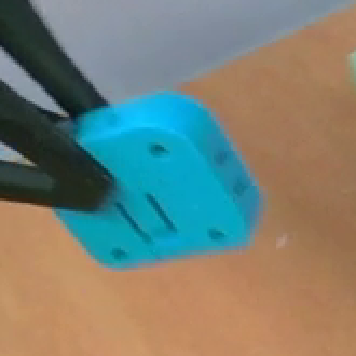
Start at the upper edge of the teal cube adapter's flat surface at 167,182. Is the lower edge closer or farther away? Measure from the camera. farther away
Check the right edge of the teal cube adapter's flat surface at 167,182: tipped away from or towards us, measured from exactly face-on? towards us
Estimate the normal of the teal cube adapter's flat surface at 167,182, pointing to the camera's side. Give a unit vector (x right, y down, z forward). [-0.28, 0.64, -0.72]
